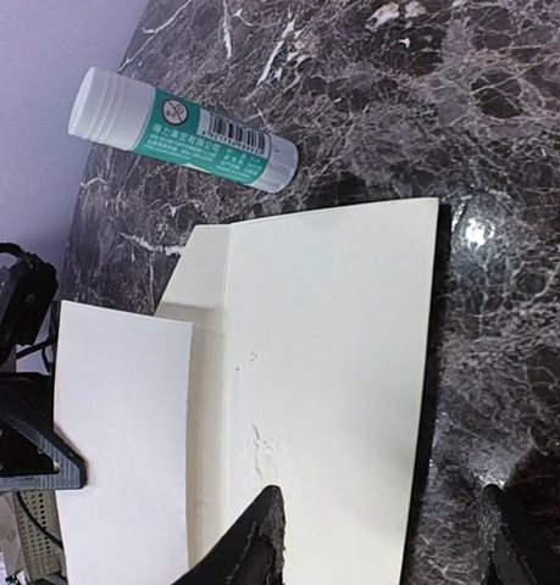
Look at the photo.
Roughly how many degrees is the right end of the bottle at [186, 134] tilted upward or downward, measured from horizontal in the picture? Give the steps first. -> Ends: right [294, 174]; left [76, 98]
Result: Down by 19°.
